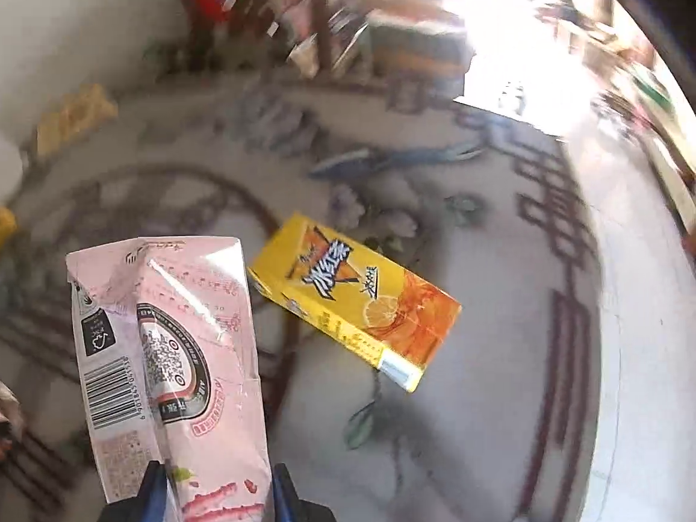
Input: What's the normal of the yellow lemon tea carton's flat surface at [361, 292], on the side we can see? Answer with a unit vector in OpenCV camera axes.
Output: x=-0.02, y=-0.57, z=-0.82
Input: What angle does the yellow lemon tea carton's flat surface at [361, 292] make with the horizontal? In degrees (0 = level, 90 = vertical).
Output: 3°
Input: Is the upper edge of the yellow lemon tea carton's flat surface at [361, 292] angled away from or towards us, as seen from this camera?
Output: away from us
